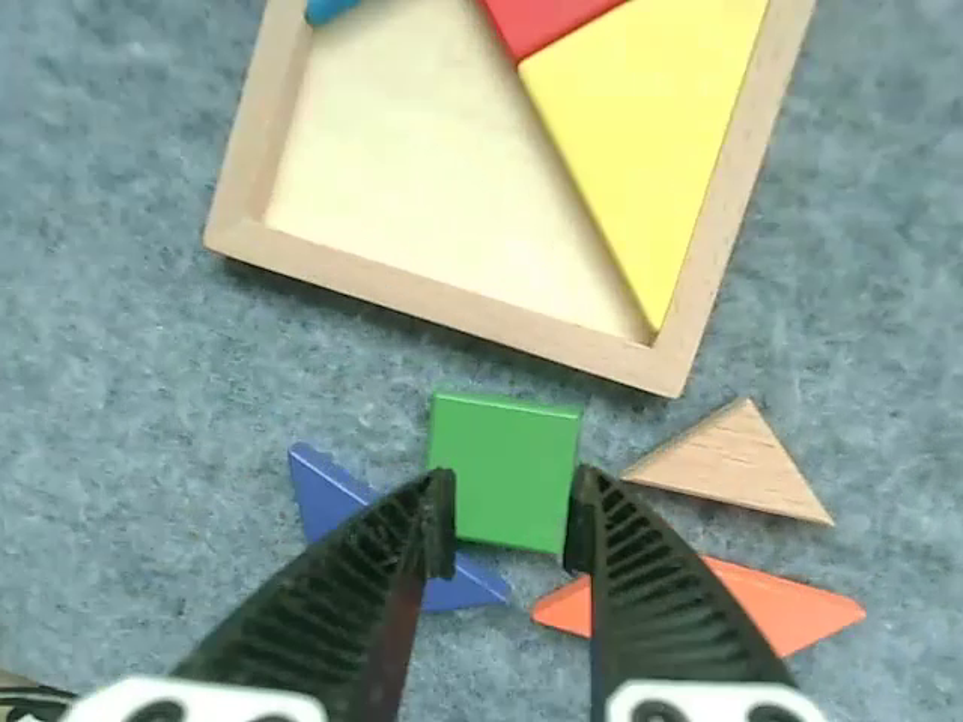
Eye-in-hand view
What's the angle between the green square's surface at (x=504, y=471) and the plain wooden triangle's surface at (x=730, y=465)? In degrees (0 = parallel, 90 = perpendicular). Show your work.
Normal (right, down, forward): (-0.12, 0.05, -0.99)
Other normal: (-0.11, 0.05, -0.99)
Result: 1 degree
